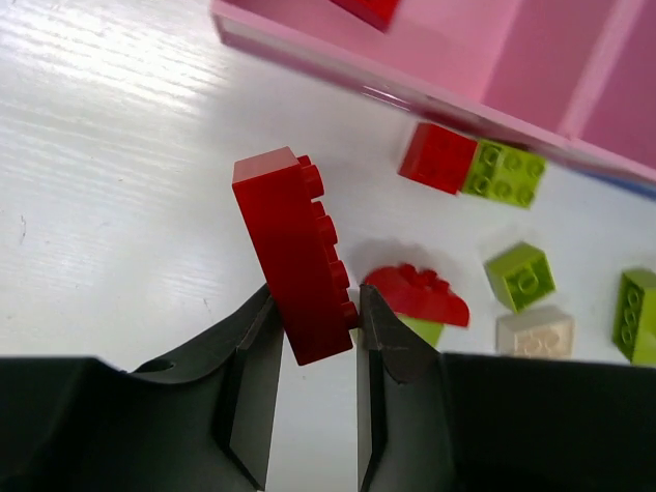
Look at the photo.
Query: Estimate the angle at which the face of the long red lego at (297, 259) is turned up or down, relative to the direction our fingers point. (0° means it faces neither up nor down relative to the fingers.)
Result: up by 23°
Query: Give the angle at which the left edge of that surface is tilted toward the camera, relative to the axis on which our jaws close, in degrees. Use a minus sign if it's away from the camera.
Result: 5
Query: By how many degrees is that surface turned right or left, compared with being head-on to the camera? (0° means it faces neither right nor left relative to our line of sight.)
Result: right by 1°
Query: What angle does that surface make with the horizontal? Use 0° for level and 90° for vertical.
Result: 11°
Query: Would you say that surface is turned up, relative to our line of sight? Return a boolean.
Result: false
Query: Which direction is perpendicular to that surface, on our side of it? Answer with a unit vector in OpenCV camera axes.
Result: x=0.08, y=0.45, z=-0.89
